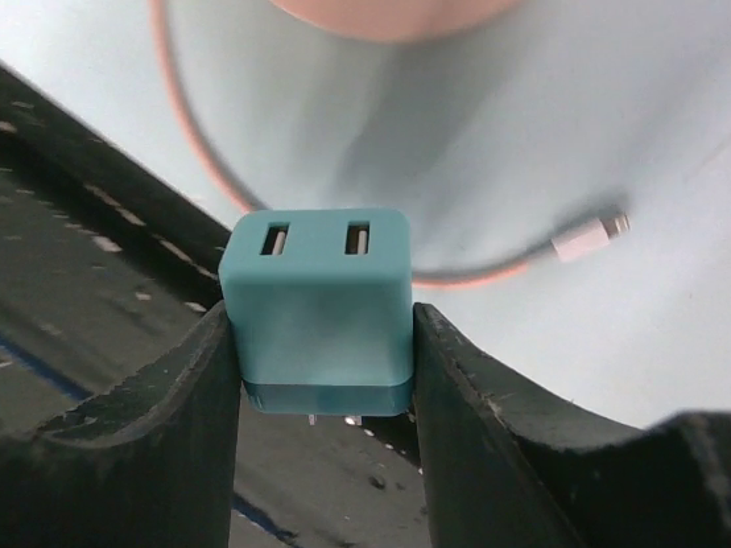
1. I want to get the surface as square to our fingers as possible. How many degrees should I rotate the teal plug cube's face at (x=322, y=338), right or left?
Turn it 7 degrees right
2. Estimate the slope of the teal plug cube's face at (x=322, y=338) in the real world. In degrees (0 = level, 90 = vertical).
14 degrees
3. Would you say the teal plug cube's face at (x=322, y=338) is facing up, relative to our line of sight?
No
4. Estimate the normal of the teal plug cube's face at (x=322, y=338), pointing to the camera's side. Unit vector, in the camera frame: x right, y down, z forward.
[-0.06, 0.56, -0.83]
